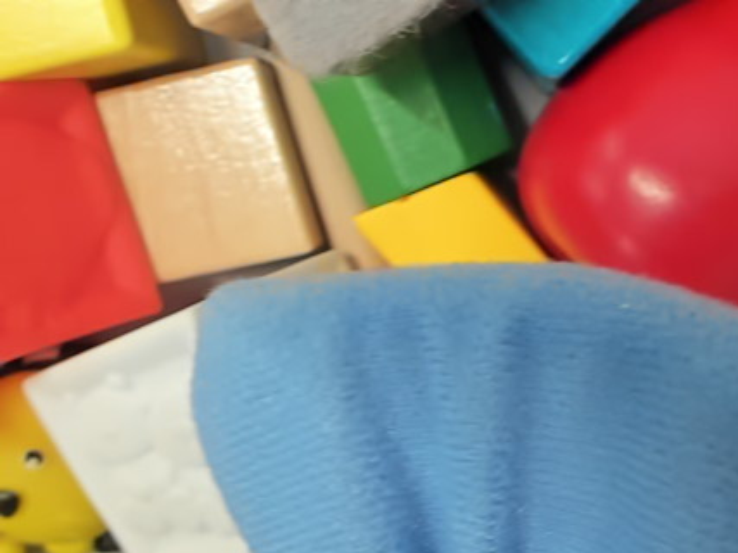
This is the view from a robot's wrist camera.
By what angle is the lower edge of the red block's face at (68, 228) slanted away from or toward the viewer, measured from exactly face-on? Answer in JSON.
{"direction": "toward", "degrees": 6}
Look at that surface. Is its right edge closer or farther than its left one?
Farther
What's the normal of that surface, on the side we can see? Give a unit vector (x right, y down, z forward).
[0.72, -0.05, -0.69]
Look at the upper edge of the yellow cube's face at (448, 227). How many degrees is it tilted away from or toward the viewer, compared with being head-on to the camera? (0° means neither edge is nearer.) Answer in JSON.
{"direction": "toward", "degrees": 2}
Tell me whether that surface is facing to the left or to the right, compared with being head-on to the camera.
Left
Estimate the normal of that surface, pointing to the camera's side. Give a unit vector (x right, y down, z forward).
[-0.26, 0.09, -0.96]
